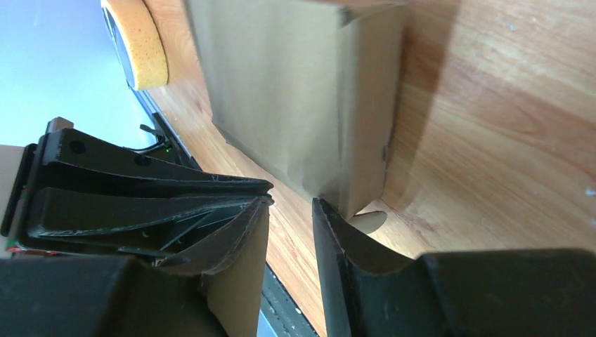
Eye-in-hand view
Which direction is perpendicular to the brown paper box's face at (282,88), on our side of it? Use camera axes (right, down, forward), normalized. [-0.77, 0.40, -0.50]
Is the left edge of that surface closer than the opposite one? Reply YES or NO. NO
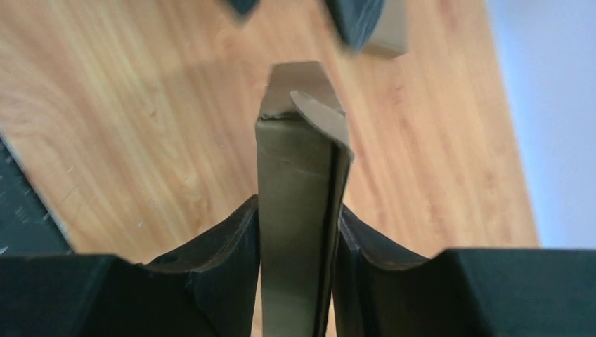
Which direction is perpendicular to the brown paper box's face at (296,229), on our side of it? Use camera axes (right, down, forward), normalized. [-0.07, 0.44, -0.90]
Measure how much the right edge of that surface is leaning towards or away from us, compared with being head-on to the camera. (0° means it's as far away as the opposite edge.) 5° towards us
